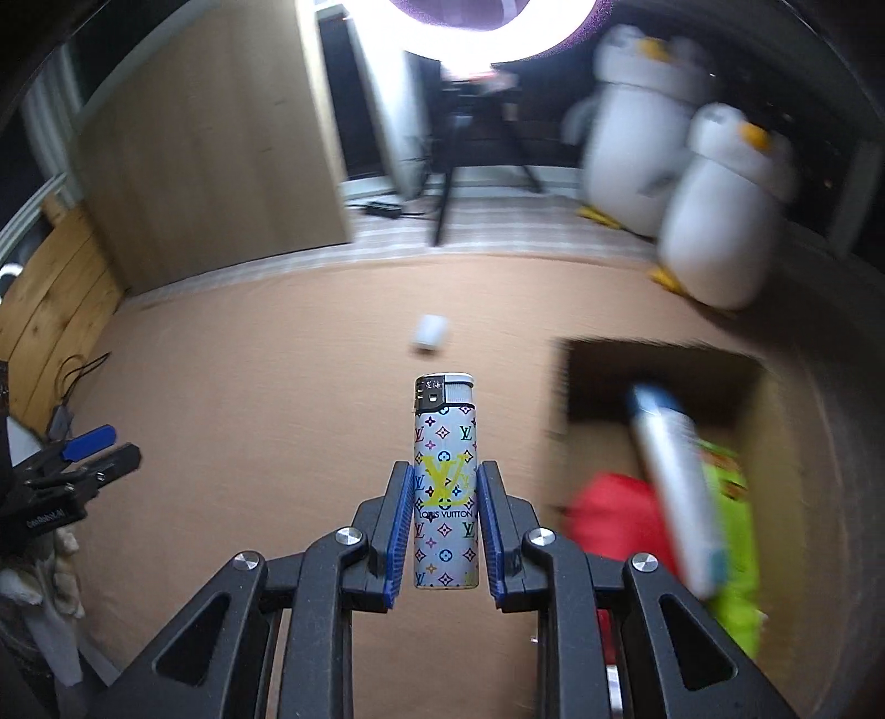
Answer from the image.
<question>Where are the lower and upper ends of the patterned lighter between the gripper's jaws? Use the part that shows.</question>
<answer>(442, 588) and (446, 373)</answer>
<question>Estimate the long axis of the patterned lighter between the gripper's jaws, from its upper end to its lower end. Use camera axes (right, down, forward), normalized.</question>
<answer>(-0.02, 0.89, -0.45)</answer>
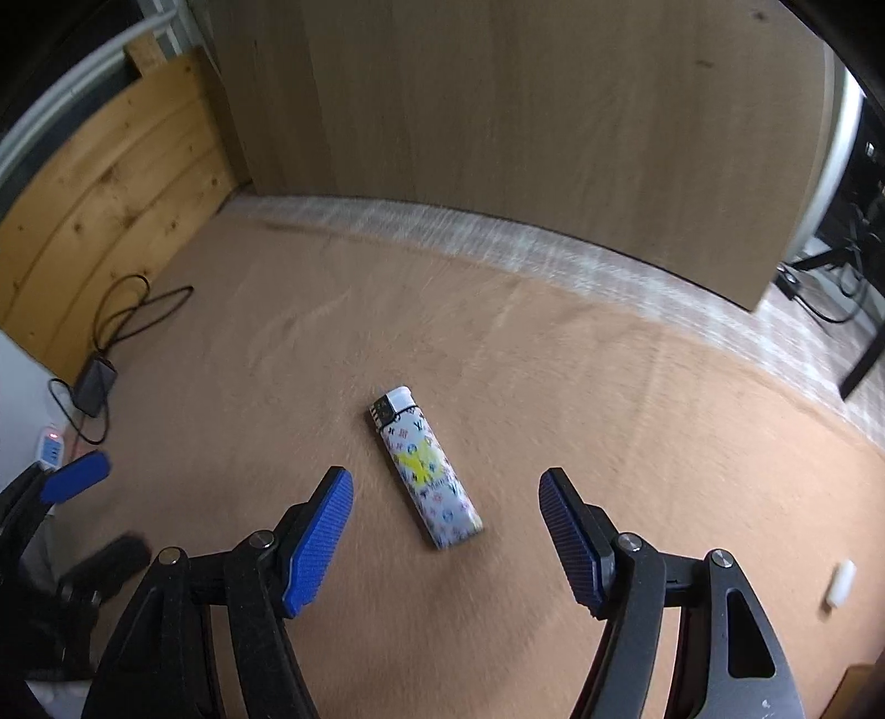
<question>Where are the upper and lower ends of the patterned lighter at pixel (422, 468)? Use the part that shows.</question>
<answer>(384, 394) and (462, 540)</answer>
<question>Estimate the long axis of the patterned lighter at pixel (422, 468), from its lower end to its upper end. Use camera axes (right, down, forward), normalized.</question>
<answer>(-0.47, -0.71, 0.53)</answer>
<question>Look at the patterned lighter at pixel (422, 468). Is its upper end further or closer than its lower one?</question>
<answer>further</answer>
